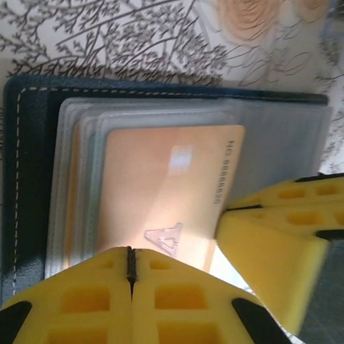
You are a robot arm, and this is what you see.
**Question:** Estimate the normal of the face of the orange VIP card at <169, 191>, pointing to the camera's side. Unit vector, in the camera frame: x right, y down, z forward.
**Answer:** [0.61, 0.37, -0.70]

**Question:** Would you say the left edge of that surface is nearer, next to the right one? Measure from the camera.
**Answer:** Yes

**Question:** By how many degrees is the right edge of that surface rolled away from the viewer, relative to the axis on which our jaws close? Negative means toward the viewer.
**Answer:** 30

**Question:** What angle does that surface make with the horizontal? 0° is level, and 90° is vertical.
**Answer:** 3 degrees

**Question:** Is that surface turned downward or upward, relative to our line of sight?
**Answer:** Down

